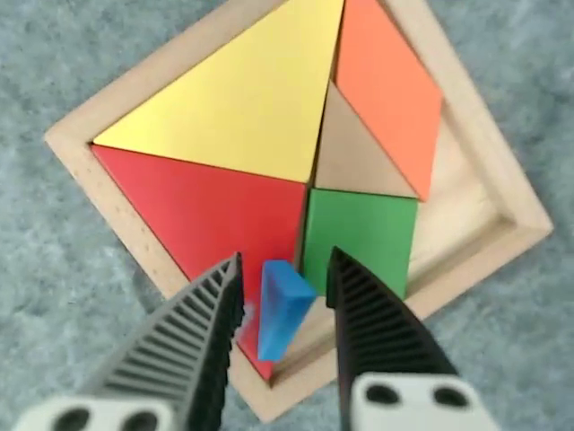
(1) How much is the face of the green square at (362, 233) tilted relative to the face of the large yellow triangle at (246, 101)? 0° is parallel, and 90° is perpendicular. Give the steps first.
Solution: Normal (right, down, forward): [0.05, 0.14, -0.99]
Other normal: [0.05, 0.13, -0.99]
Result: 1°.
